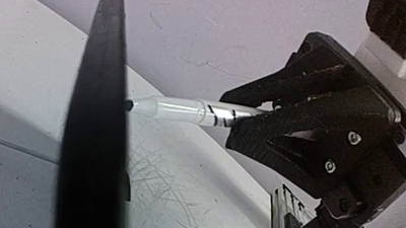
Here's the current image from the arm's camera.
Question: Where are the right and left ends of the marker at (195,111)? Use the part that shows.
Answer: (265,117) and (125,108)

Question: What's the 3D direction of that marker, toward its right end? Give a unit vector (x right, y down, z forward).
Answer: (0.81, 0.04, 0.59)

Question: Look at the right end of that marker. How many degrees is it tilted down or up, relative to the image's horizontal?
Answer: down by 4 degrees

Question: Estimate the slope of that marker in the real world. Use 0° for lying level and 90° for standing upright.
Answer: 20 degrees

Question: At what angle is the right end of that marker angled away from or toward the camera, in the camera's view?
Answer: away by 36 degrees

